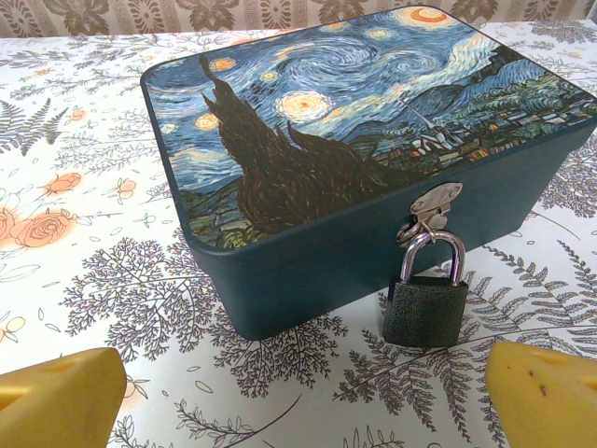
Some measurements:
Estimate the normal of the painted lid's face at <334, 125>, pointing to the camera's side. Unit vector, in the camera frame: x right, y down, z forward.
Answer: (-0.04, -0.62, -0.79)
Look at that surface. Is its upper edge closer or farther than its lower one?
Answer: Farther.
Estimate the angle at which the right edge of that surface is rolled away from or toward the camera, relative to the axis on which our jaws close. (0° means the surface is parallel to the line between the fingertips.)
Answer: 1° toward.
